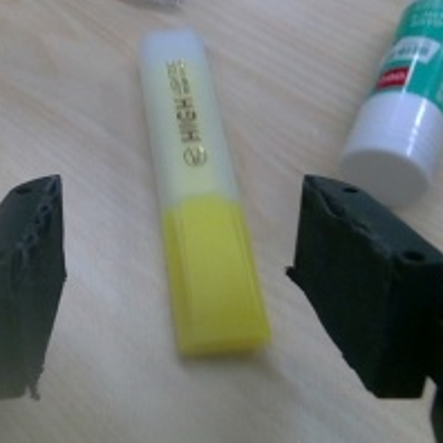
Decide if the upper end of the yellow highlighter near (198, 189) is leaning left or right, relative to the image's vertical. Left
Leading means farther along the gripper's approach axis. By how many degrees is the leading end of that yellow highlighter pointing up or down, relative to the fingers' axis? Up by 37 deg
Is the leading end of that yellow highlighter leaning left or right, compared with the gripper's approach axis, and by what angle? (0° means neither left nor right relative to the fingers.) Left by 5 deg
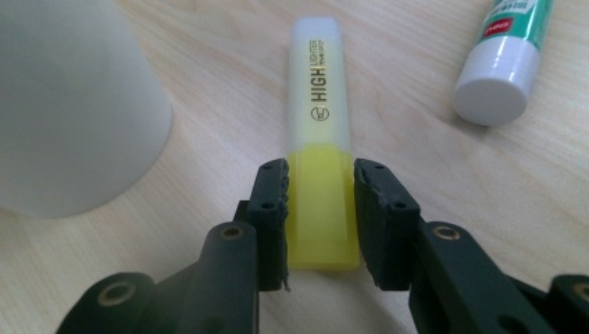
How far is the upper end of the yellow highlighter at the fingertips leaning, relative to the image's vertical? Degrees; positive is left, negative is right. 2
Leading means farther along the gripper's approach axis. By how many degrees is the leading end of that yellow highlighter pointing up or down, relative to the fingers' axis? Up by 47 deg
